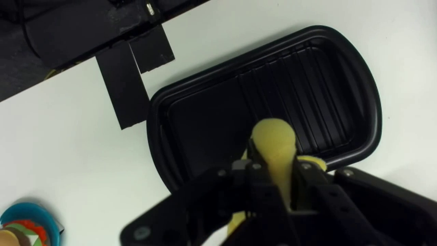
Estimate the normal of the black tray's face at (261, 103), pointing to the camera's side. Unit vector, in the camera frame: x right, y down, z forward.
(-0.15, 0.03, -0.99)
